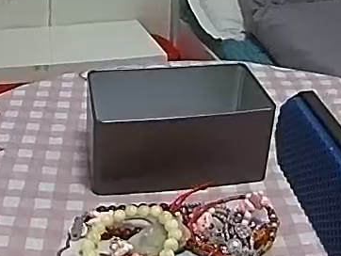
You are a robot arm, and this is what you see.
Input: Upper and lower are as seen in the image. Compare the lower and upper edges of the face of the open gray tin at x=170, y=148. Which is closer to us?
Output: The upper edge
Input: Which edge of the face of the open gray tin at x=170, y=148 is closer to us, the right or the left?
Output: The left edge
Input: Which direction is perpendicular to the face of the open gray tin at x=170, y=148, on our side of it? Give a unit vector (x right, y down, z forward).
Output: x=0.20, y=0.47, z=-0.86
